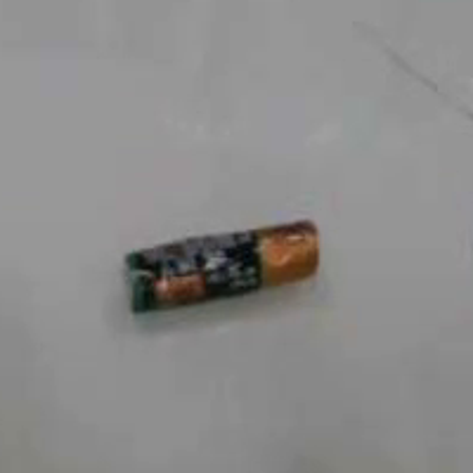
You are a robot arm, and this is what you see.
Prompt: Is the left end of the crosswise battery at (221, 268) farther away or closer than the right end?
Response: closer

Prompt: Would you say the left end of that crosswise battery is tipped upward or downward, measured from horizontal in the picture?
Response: down

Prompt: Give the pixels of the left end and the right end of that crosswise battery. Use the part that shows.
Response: (127, 286) and (320, 248)

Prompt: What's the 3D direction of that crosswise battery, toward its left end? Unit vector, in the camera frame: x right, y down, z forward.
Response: [-0.95, 0.14, -0.29]

